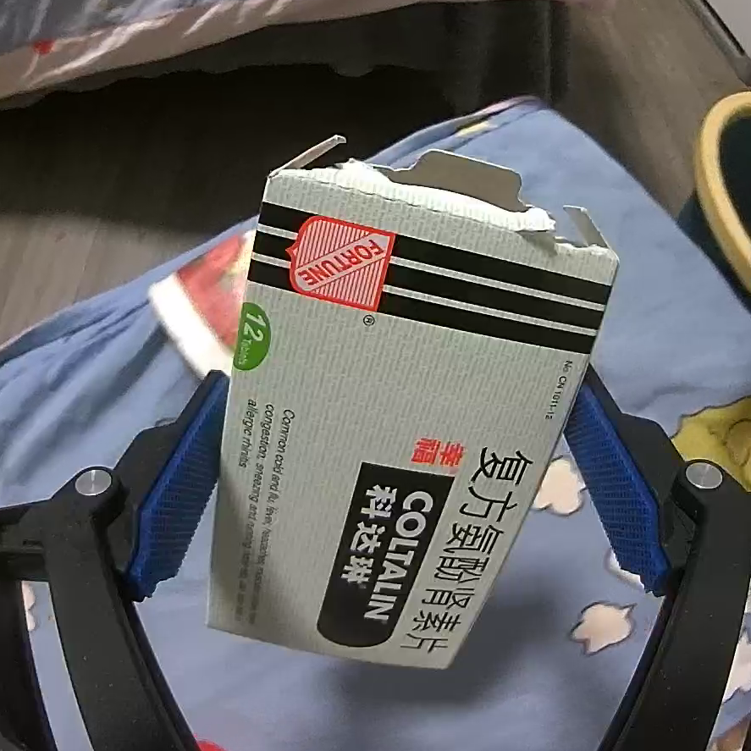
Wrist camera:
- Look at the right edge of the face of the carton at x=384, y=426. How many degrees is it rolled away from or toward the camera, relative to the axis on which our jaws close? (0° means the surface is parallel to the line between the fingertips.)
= Away by 1°.
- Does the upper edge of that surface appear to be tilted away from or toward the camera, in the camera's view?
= Toward.
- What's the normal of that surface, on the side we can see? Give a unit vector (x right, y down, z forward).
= (-0.01, 0.35, -0.94)
